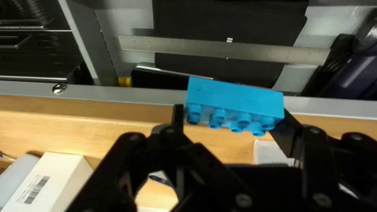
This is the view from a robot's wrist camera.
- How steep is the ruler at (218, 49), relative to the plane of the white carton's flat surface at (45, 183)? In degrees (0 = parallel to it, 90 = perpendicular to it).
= 2°
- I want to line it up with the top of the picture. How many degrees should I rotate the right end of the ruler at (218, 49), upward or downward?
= Turn it 5° up
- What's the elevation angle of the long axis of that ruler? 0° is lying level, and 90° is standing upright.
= 0°
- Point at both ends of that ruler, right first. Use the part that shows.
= (328, 58) and (118, 41)
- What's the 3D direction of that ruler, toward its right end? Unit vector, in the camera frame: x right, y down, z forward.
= x=0.97, y=0.13, z=-0.19
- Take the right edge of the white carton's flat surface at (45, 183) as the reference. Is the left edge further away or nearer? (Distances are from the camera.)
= Further away
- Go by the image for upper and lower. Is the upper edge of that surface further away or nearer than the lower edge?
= Further away
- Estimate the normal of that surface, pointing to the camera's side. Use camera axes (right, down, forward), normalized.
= x=-0.07, y=-0.73, z=-0.68
